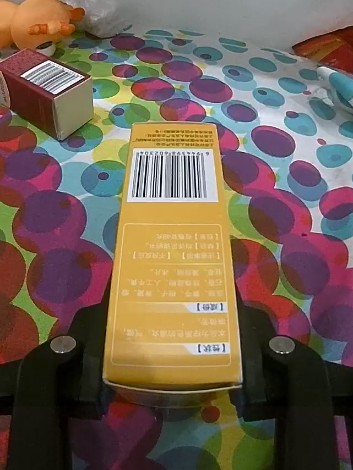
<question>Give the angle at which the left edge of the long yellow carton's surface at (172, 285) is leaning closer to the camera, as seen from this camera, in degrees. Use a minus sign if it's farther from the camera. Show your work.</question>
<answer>Normal (right, down, forward): x=0.02, y=-0.49, z=-0.87
Result: 0</answer>
